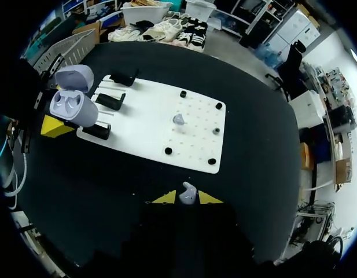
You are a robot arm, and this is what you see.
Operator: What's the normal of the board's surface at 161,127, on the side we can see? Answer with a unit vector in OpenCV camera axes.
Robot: [0.15, -0.26, -0.95]
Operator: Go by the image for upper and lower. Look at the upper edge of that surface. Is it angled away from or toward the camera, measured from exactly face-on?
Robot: away
